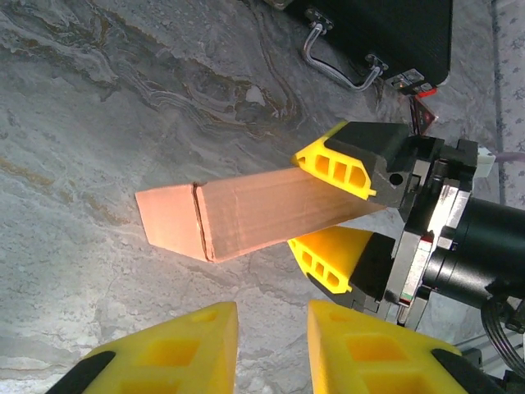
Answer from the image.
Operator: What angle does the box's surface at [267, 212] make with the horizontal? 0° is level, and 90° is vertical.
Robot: 5 deg
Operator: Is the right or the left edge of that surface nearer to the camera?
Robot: The left edge
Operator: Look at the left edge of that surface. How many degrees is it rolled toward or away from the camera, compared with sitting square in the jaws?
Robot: Toward the camera by 33 deg
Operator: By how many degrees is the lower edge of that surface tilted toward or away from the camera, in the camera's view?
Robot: Away from the camera by 3 deg
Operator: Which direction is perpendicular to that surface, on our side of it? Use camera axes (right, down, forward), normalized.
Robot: [0.53, 0.00, -0.85]
